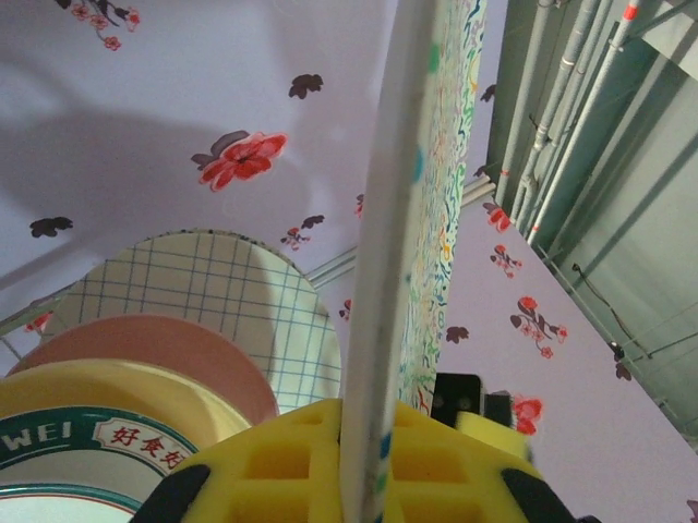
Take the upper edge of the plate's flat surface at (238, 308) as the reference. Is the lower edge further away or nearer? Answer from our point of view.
further away
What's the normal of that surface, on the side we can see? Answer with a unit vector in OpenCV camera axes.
(0.25, 0.10, -0.96)
